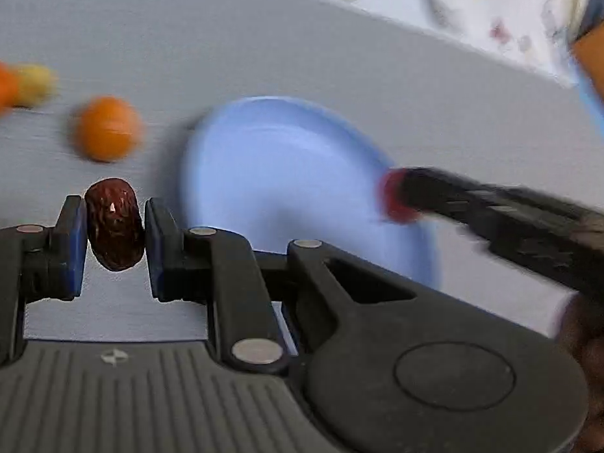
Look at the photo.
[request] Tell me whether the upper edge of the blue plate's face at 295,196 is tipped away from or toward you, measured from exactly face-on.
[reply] Away from me
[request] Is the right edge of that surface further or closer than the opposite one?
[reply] Further
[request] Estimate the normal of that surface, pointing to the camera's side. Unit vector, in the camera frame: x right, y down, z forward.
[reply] [0.57, -0.43, -0.69]
